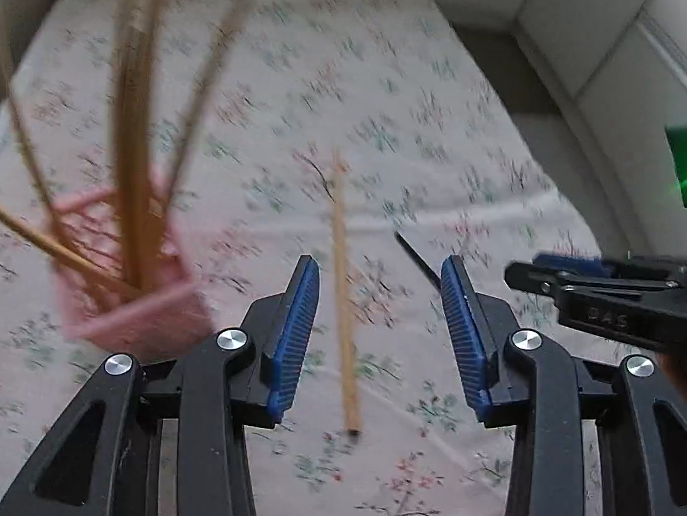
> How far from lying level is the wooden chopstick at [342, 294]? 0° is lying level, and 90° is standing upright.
1 degree
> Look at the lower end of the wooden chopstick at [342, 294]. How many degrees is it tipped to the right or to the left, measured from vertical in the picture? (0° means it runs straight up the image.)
to the right by 4 degrees
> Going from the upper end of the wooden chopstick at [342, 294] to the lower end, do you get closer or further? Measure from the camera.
closer
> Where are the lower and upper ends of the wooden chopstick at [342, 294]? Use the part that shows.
[353, 434] and [336, 152]
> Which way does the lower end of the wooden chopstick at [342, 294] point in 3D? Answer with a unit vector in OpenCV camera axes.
[0.05, 0.91, -0.40]
